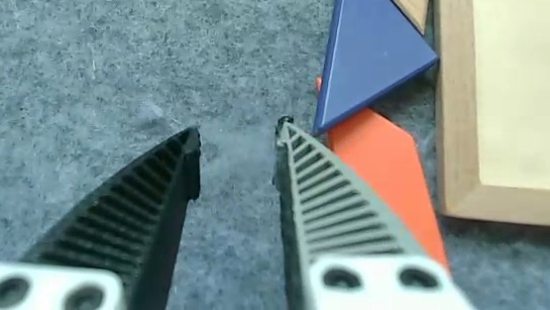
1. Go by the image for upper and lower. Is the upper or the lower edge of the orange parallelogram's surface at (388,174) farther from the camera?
The upper edge
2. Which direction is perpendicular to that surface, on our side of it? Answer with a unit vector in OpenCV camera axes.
(-0.04, -0.19, -0.98)
